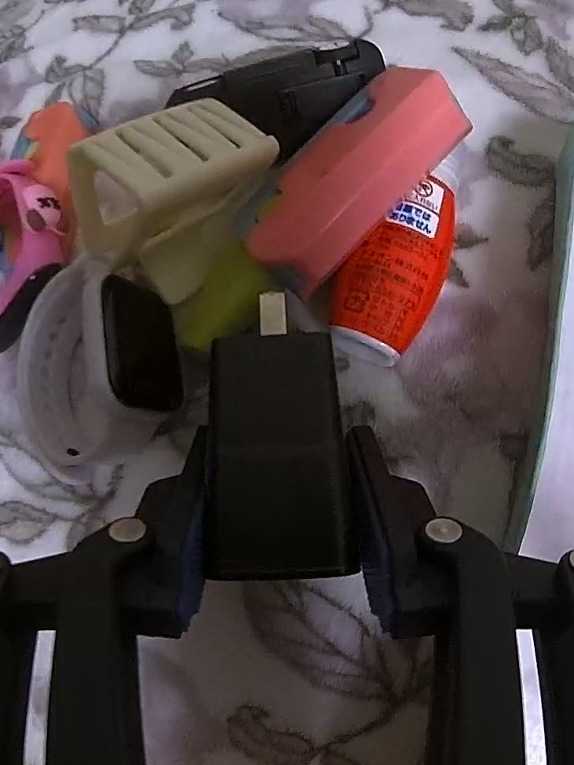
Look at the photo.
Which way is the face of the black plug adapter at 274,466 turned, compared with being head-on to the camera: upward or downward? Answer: up
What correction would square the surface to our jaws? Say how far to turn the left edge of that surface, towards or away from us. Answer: turn it towards us by 2 degrees
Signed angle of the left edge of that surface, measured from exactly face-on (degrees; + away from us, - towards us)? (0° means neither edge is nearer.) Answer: 2
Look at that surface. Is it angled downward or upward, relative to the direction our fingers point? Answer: up
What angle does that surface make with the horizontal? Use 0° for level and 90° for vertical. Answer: 12 degrees
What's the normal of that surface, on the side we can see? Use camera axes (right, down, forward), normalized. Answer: [-0.01, -0.34, -0.94]
